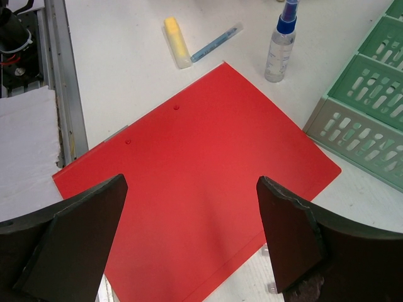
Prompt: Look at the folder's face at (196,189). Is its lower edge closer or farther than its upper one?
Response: Closer

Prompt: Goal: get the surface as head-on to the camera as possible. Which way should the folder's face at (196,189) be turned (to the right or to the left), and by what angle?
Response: Turn it to the right by 4°

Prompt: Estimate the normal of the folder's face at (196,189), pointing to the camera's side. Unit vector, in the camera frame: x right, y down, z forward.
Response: (-0.04, -0.39, -0.92)

